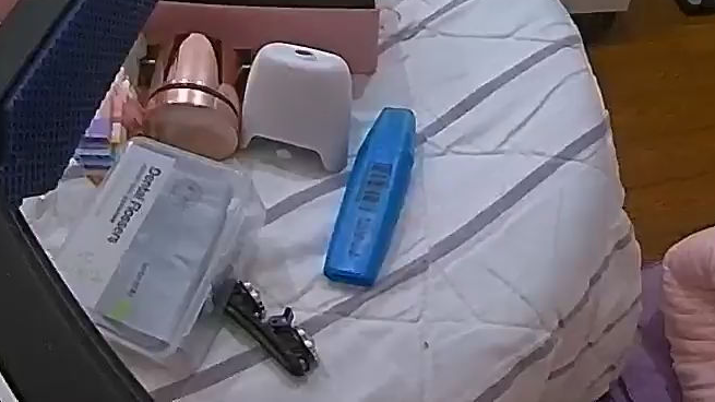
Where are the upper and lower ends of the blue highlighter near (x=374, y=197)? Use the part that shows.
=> (x=399, y=107) and (x=348, y=284)
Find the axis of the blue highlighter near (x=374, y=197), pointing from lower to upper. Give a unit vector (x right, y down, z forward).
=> (0.24, -0.81, 0.54)
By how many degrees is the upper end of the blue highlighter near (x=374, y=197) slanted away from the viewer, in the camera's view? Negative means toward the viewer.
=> 34
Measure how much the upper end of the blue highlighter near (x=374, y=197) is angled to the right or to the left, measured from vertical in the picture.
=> right by 16 degrees
